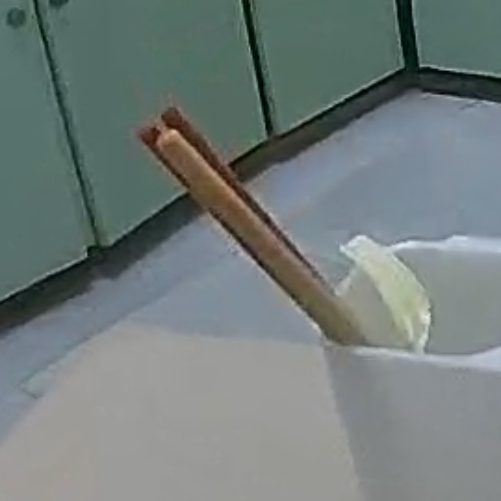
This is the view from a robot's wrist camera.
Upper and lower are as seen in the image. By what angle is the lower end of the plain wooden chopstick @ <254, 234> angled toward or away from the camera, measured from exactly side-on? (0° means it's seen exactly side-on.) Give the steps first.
Ends: lower <361, 346>; upper <149, 121>
Axis, upper to lower (right, down, forward): [0.59, 0.61, 0.52]
Result: 32° away

